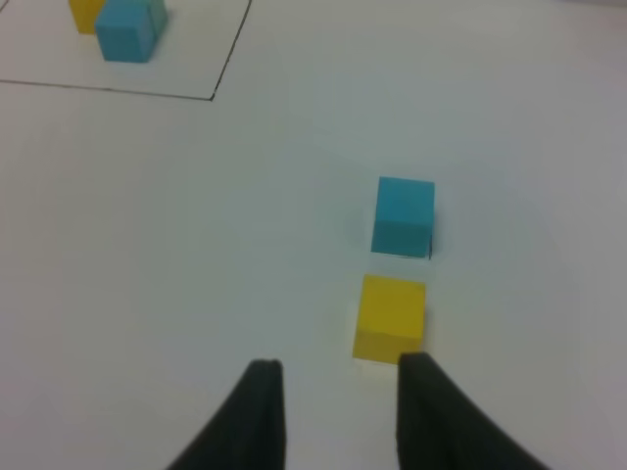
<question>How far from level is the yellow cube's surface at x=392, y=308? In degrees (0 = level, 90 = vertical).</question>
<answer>3 degrees</answer>
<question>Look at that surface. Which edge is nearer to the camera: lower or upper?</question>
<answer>Lower</answer>
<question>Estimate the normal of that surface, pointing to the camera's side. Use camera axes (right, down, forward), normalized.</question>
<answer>[0.00, -0.60, -0.80]</answer>
